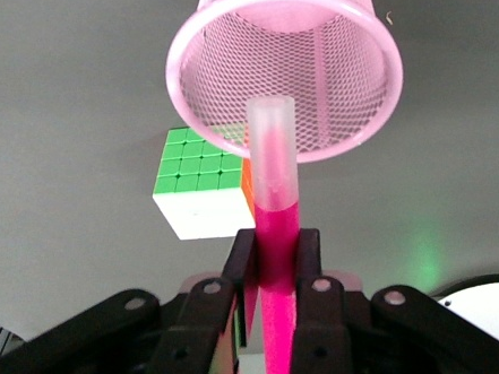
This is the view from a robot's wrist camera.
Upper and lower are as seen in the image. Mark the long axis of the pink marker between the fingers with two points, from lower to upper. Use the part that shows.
x=281, y=373 and x=272, y=96
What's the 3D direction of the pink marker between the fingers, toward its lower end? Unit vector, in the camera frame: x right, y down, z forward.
x=0.06, y=0.89, z=0.46
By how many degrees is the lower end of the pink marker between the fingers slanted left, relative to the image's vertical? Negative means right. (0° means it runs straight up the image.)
-2
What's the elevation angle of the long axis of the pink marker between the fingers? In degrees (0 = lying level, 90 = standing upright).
28 degrees
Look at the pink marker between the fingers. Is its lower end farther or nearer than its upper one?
farther
